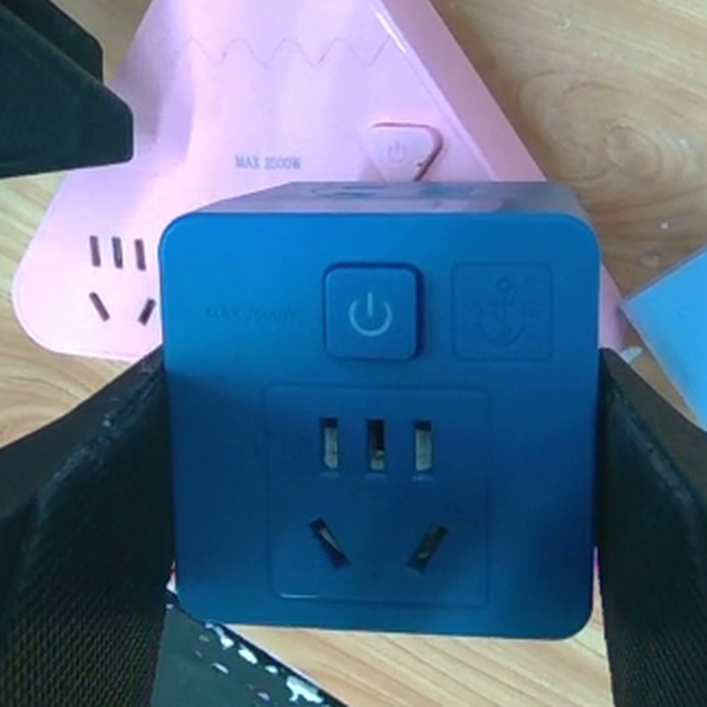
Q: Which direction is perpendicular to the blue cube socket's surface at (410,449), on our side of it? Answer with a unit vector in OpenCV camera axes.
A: (-0.17, 0.20, -0.97)
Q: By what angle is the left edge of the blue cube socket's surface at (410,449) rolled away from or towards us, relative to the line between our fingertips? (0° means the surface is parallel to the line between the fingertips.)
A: 5 deg away from us.
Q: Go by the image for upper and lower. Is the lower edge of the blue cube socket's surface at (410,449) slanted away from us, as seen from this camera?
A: Yes.
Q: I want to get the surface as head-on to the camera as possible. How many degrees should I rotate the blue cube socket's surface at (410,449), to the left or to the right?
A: Turn it 6 deg to the right.
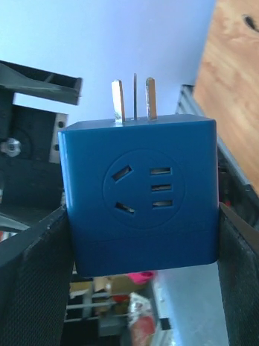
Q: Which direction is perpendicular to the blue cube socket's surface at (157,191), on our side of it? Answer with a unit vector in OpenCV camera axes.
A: (-0.04, 0.20, -0.98)
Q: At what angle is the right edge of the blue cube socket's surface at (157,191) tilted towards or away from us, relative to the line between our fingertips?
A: 4 deg away from us.
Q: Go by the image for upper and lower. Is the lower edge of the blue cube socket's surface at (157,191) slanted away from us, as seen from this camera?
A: Yes.
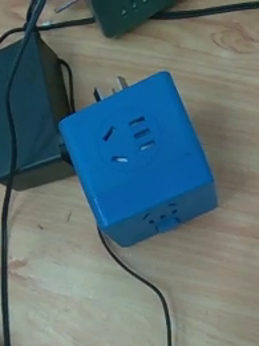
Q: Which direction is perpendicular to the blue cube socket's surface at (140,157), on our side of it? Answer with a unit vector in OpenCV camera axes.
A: (-0.17, -0.26, -0.95)
